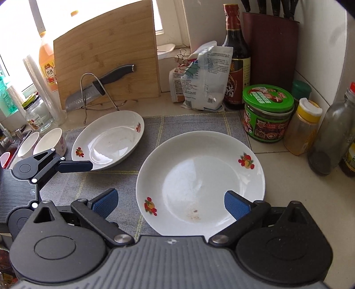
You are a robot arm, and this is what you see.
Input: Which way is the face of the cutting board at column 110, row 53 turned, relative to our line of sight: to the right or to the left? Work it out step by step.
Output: Normal (right, down, forward): [-0.23, 0.41, -0.88]
Result: left
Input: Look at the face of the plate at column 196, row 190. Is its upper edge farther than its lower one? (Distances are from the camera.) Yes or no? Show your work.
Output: Normal (right, down, forward): [-0.23, -0.66, -0.71]
Result: yes
